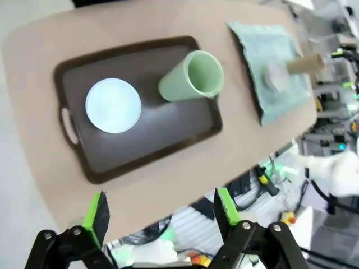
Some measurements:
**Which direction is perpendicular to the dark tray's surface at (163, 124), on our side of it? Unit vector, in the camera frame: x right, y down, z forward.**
[0.45, 0.00, -0.89]

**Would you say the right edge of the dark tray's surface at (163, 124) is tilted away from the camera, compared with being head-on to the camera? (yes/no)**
Yes.

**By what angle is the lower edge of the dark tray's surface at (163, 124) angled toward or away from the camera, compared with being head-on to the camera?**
Toward by 3°.

